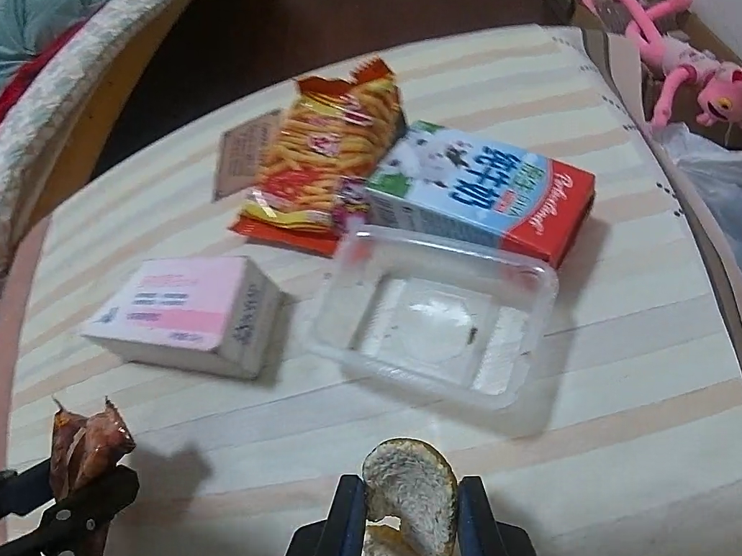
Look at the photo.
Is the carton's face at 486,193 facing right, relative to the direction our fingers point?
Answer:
No.
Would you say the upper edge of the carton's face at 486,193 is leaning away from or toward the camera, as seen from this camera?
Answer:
Away.
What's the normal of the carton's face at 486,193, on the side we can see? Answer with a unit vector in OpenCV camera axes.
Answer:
(-0.27, -0.48, -0.84)
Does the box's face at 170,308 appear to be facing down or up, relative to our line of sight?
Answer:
Up.
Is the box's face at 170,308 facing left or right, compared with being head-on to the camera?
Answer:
Left.
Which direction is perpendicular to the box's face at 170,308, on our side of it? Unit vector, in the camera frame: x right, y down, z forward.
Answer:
(-0.29, -0.49, -0.82)
